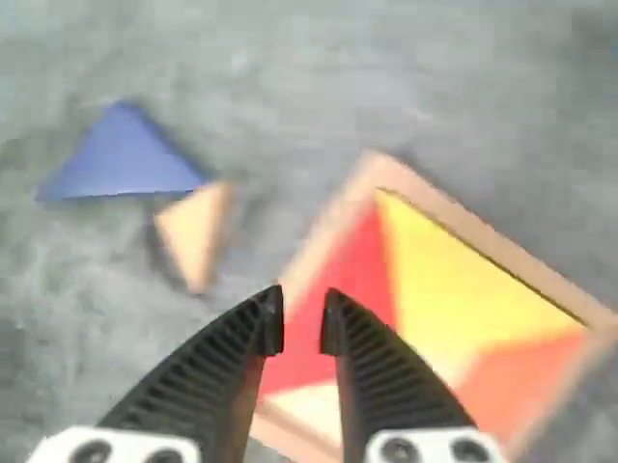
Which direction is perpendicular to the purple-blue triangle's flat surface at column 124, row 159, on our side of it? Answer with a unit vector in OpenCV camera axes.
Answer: [-0.04, 0.22, -0.98]
